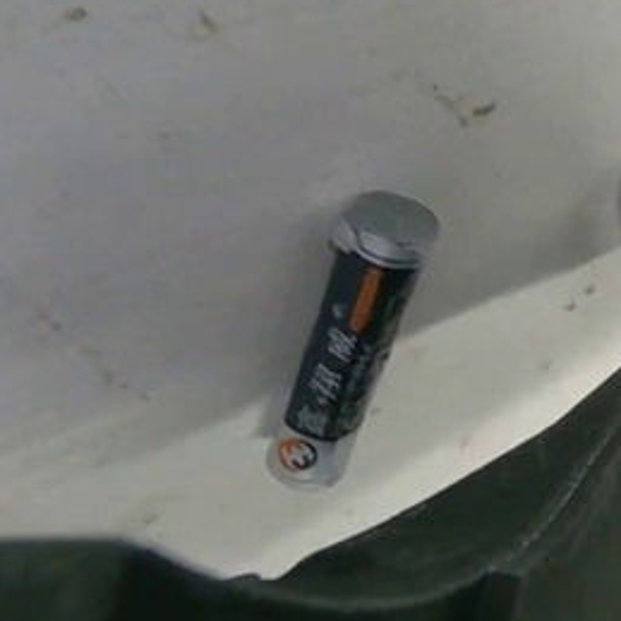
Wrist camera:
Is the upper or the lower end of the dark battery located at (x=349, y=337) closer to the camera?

Upper

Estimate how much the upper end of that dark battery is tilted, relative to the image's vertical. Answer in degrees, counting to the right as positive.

19

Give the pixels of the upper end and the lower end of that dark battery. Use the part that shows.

(x=397, y=195) and (x=298, y=487)

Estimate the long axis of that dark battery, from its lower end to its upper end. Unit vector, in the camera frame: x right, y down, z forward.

(0.21, -0.77, -0.61)

